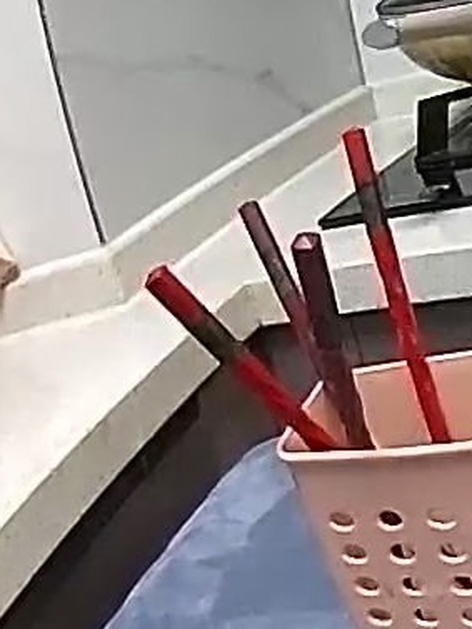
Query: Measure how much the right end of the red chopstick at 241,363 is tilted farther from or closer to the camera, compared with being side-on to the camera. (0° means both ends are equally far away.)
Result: 24° farther
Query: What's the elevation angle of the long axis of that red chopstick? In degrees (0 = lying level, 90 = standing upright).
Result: 67°
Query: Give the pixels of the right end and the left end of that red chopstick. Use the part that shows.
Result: 334,455 and 150,271
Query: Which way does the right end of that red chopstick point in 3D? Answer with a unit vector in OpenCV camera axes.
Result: [0.66, 0.66, 0.37]
